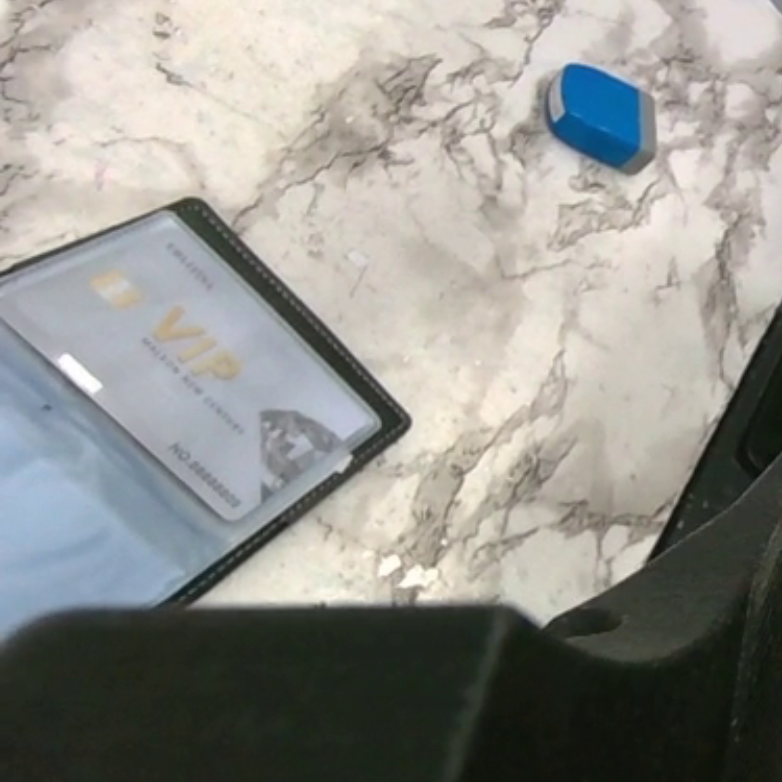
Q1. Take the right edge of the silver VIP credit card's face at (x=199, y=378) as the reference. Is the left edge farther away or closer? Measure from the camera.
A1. closer

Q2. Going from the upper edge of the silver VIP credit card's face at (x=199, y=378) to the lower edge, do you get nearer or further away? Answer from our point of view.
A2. nearer

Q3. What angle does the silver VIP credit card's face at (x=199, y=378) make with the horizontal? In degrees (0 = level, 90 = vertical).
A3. 0°

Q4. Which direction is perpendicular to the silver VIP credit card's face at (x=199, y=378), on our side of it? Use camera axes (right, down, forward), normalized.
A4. x=0.38, y=-0.37, z=-0.85

